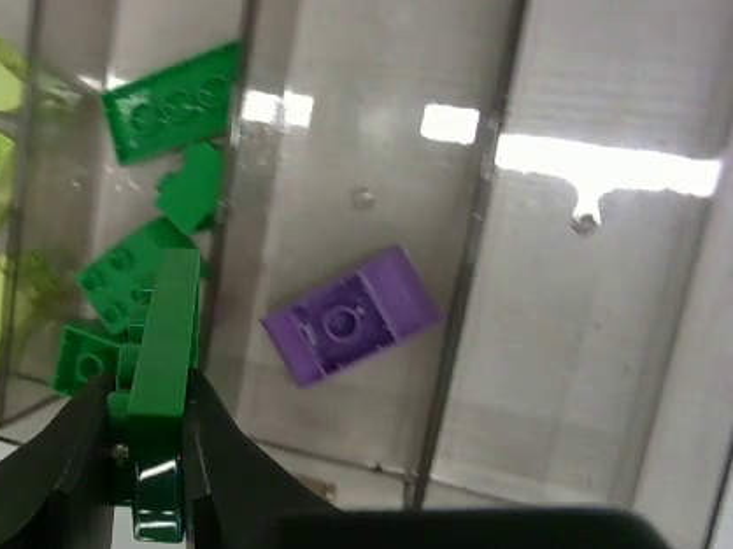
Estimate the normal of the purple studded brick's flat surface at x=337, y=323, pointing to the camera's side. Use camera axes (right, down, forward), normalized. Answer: [-0.10, 0.10, -0.99]
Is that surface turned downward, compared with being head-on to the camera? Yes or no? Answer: Yes.
